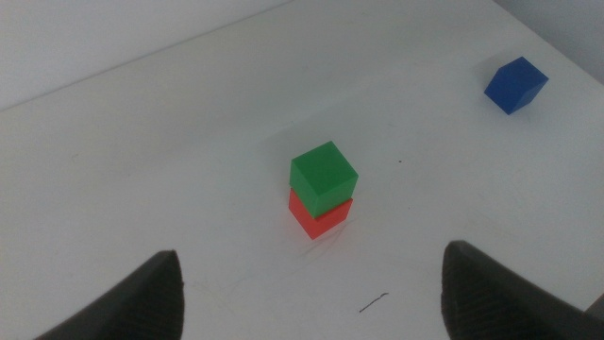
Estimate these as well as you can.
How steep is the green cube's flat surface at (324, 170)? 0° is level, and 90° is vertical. 5 degrees
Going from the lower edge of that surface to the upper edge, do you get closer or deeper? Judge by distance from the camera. deeper
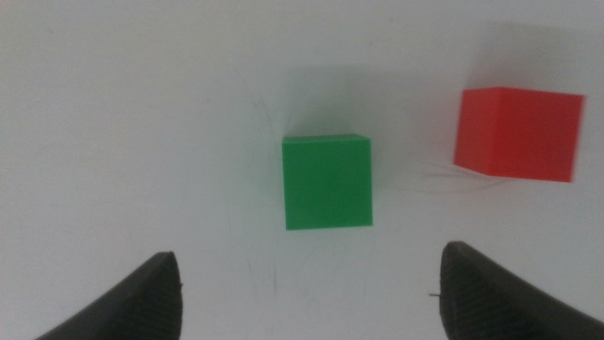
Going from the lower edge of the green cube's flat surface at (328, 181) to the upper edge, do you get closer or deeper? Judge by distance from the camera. closer
